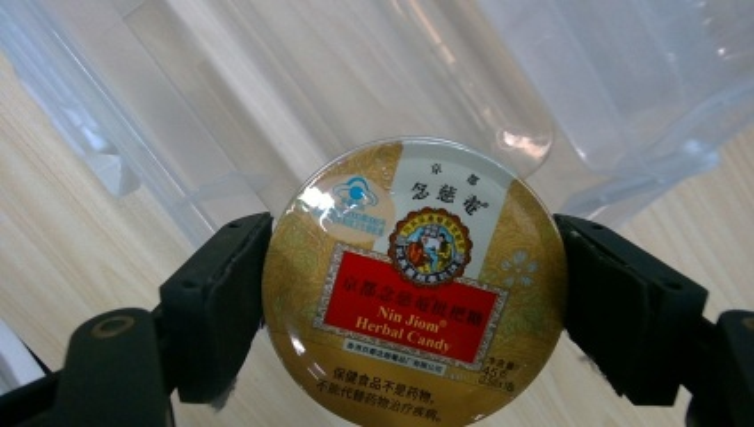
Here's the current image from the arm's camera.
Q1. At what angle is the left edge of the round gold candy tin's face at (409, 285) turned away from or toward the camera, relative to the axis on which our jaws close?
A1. 0 degrees

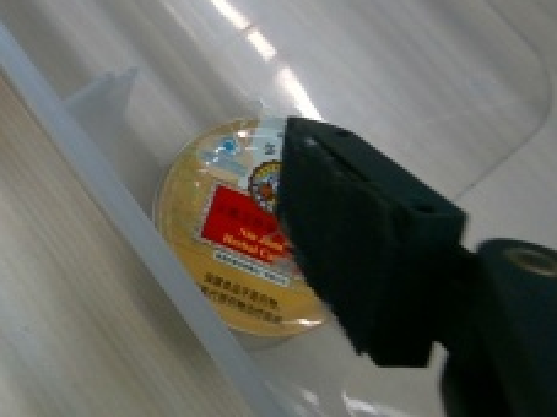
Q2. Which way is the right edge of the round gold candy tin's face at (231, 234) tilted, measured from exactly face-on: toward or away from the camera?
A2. Away

